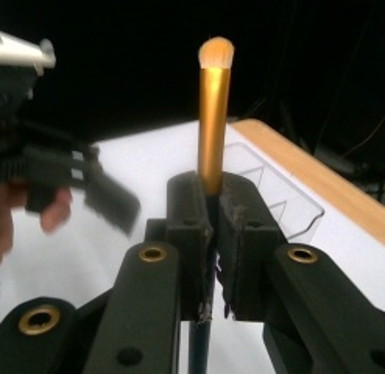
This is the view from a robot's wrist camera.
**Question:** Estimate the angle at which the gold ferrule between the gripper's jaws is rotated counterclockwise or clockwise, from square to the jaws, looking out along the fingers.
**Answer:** 0 degrees

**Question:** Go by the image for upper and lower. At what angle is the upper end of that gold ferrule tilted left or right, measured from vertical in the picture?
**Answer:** right by 3 degrees

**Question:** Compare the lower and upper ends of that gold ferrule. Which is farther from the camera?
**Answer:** the lower end

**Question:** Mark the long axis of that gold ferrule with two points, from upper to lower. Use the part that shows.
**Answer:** (215, 69) and (209, 195)

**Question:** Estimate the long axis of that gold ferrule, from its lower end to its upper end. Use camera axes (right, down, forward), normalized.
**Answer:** x=0.02, y=-0.91, z=-0.42

